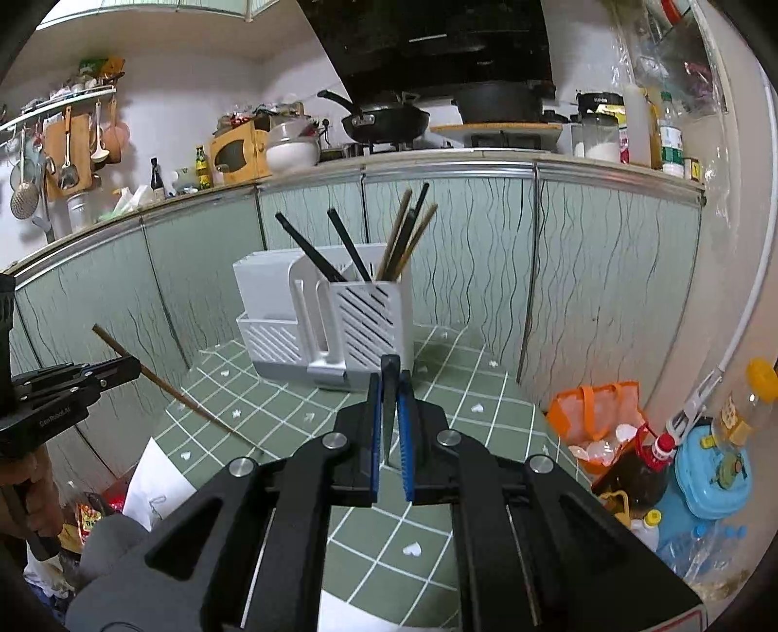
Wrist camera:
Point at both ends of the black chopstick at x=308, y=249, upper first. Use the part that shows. x=275, y=214 and x=342, y=284
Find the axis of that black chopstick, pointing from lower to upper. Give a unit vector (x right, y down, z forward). (-0.64, -0.69, -0.34)
